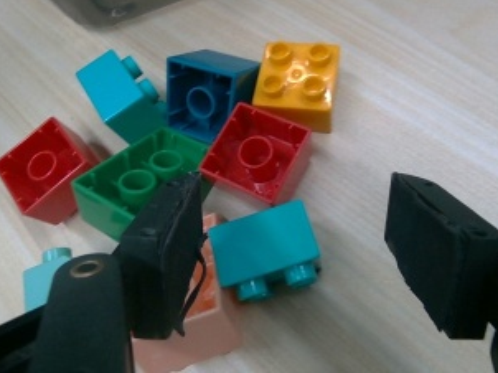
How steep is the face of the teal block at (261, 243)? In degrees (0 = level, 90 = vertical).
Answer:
2°
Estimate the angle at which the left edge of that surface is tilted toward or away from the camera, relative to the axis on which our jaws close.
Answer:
Away by 11°
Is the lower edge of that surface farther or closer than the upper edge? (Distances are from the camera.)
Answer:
Closer
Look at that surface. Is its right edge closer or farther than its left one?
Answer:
Closer
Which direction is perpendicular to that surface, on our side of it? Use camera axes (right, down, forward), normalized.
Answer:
[-0.22, -0.37, -0.90]
